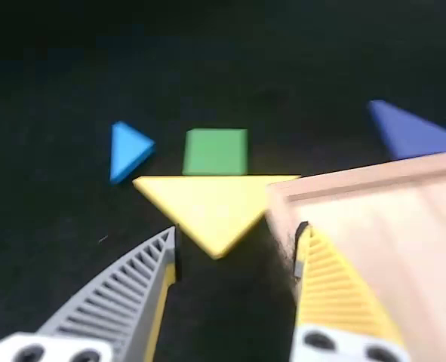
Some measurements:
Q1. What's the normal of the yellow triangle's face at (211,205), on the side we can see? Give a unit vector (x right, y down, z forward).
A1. x=-0.04, y=-0.49, z=-0.87

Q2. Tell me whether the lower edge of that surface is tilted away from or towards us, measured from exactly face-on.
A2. towards

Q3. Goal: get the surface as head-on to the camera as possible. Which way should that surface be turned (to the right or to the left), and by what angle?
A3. turn it 5 degrees right

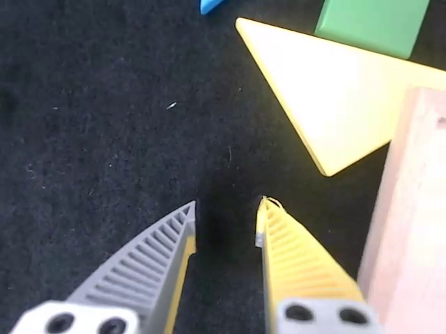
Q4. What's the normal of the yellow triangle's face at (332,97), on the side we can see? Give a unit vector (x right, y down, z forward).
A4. x=-0.04, y=0.10, z=-0.99

